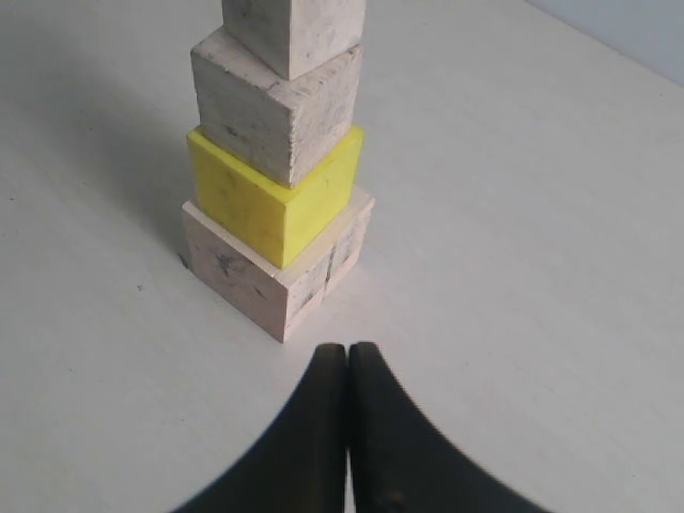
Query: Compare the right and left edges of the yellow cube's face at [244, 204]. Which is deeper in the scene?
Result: the left edge
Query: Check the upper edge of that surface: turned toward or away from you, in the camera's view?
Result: toward me
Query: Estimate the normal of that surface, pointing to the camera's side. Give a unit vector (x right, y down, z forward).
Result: (-0.58, 0.65, -0.49)
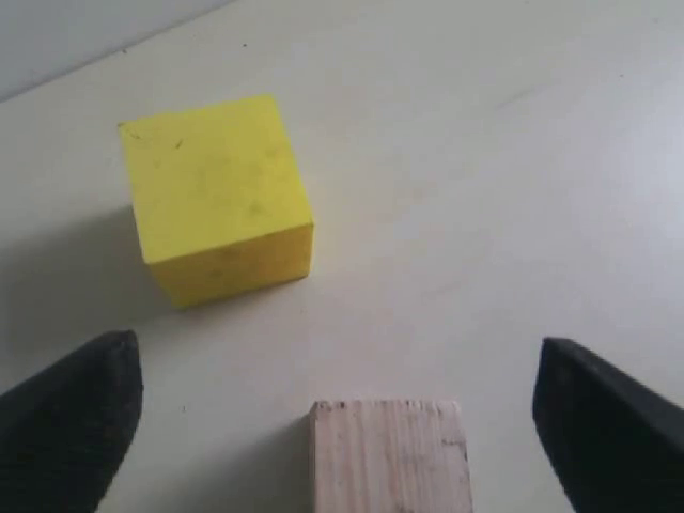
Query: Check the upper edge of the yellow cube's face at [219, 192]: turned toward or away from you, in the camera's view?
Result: away from me
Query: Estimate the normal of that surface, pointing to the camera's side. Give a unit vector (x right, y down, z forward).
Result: (0.10, -0.37, -0.92)
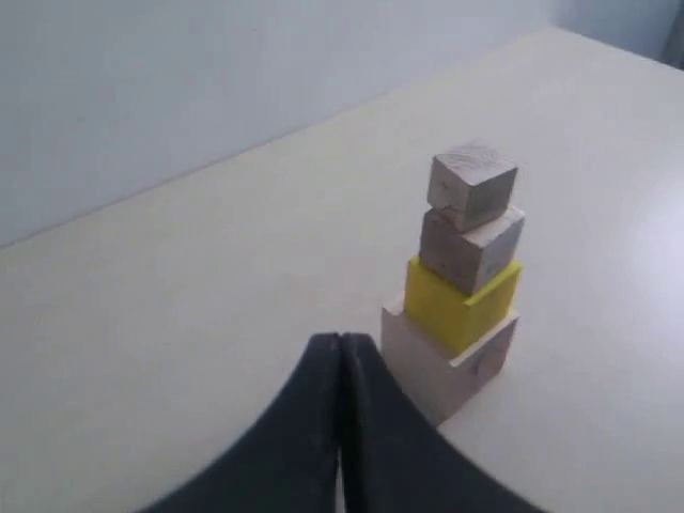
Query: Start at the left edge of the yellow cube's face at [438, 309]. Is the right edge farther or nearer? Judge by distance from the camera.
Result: nearer
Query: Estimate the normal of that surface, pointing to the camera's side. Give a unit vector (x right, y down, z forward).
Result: (-0.77, 0.46, -0.44)
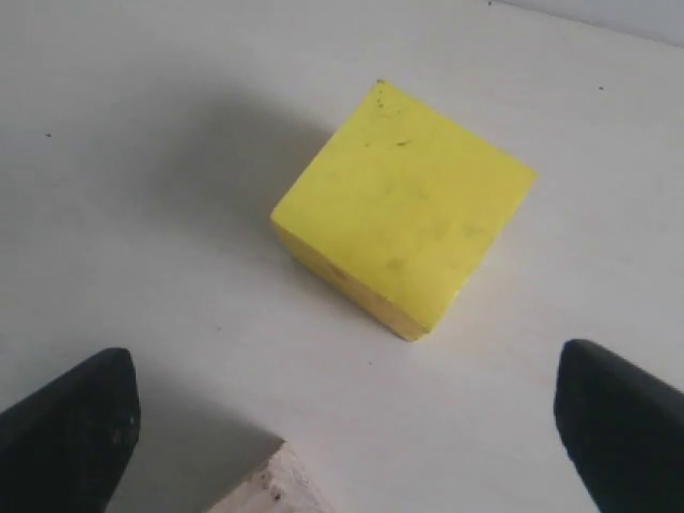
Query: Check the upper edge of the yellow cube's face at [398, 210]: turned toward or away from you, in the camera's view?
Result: away from me
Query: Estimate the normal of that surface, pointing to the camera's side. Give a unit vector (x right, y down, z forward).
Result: (-0.03, -0.24, -0.97)
